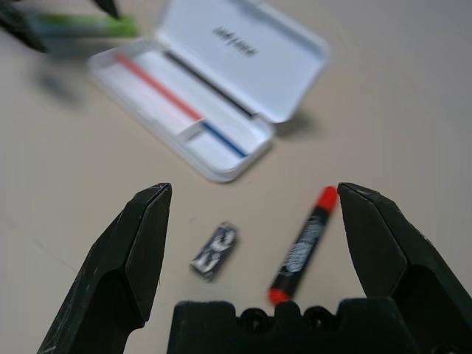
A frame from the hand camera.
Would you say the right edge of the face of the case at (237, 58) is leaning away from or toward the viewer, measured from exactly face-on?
Toward.
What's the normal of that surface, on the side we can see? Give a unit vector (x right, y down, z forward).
[-0.45, 0.21, -0.87]
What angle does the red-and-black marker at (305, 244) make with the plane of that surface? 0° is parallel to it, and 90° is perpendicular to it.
59 degrees.
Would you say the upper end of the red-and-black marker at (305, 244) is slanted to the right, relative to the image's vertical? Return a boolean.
True
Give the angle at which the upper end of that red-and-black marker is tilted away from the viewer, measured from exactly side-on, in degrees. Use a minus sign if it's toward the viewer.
32
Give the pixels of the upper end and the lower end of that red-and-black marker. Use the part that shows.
(334, 187) and (275, 304)
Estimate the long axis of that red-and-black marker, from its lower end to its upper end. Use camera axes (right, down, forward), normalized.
[0.52, -0.65, 0.56]
